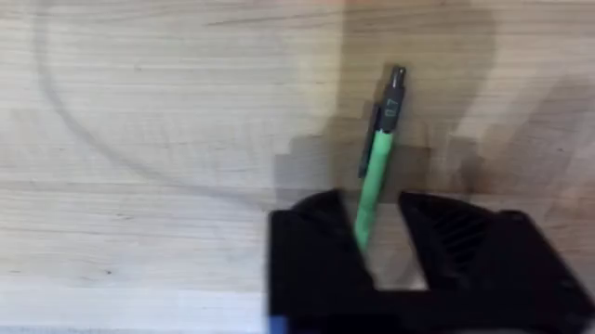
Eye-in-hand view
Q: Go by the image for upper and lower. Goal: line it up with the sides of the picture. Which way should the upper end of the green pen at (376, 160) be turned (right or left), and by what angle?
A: Turn it left by 12 degrees.
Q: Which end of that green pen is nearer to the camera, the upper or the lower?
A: Upper.
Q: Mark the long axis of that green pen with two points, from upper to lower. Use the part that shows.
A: (395, 66) and (357, 251)
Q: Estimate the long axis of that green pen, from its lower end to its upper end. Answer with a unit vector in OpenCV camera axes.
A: (0.07, -0.88, -0.48)
